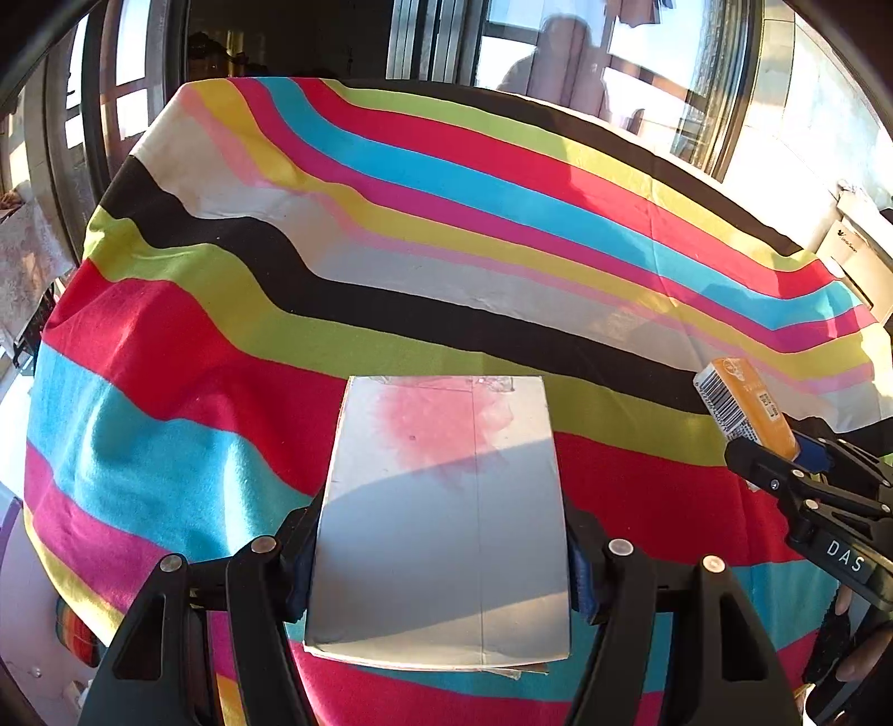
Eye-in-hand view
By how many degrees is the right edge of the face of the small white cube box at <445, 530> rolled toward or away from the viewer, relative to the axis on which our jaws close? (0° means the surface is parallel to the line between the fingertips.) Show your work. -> Normal (right, down, forward): (0.01, -0.69, -0.72)
Line between the fingertips: (1.00, 0.01, 0.03)
Result: 1° toward.
